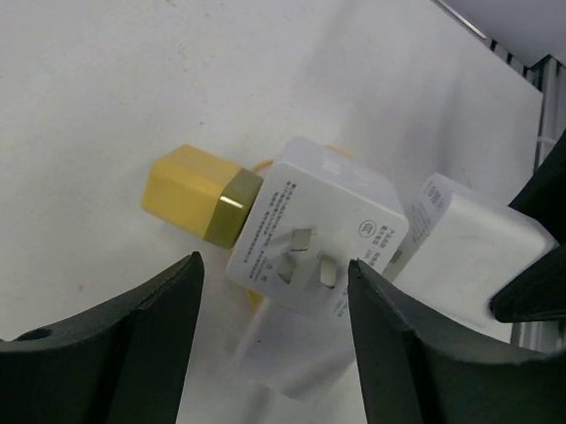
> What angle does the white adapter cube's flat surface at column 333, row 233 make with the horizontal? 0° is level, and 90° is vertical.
46°
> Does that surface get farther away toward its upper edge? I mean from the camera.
no
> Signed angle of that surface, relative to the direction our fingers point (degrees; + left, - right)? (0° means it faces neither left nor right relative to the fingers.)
4
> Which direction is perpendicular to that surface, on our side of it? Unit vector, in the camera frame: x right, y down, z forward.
x=-0.08, y=0.22, z=-0.97
